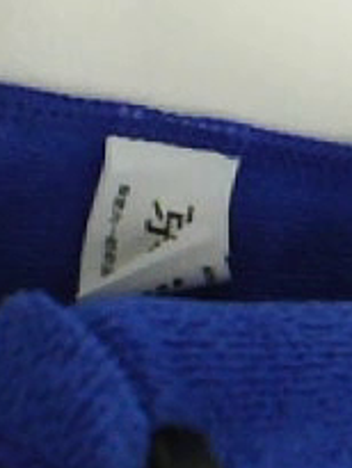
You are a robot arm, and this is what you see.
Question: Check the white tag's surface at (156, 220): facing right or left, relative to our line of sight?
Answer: right

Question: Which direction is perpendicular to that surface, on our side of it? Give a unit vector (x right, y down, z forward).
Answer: x=0.44, y=0.04, z=-0.90

